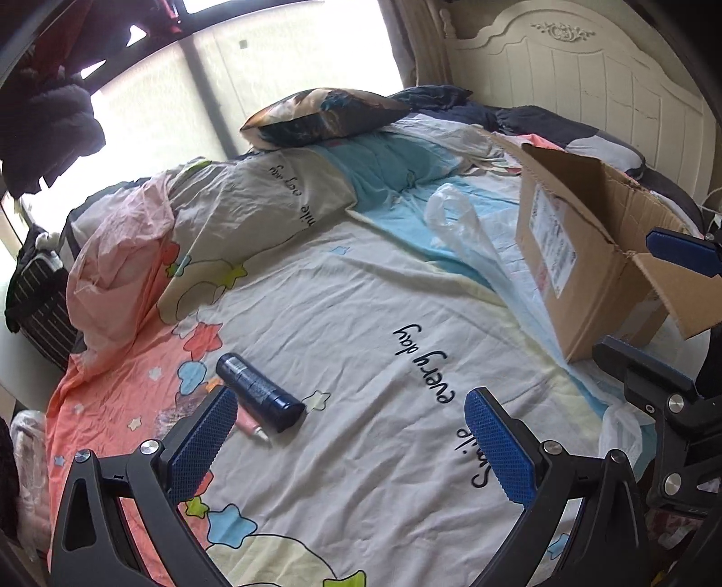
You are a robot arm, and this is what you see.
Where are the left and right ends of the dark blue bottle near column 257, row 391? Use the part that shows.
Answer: column 221, row 356 and column 294, row 424
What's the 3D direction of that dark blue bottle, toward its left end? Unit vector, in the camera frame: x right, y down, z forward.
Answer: (-0.79, -0.31, 0.53)
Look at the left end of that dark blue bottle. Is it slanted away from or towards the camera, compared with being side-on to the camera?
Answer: Away
